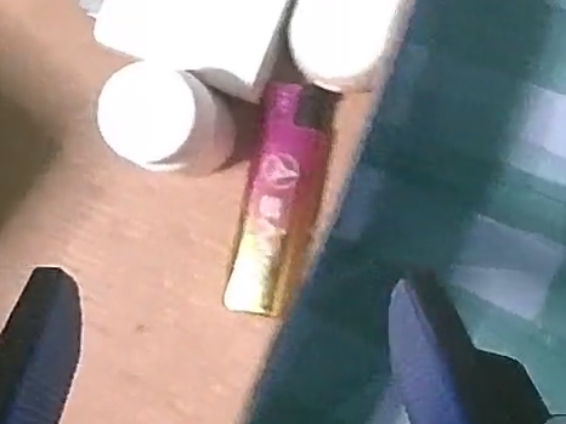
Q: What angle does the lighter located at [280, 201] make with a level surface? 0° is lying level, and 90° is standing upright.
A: 1°
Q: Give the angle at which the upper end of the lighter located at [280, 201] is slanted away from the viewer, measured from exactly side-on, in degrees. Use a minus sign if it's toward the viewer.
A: -2
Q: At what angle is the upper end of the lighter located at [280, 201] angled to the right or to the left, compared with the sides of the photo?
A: 14° right
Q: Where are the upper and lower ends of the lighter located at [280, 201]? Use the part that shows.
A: [308, 85] and [252, 316]
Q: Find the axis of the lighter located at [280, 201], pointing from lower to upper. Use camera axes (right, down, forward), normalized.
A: x=0.24, y=-0.97, z=-0.05
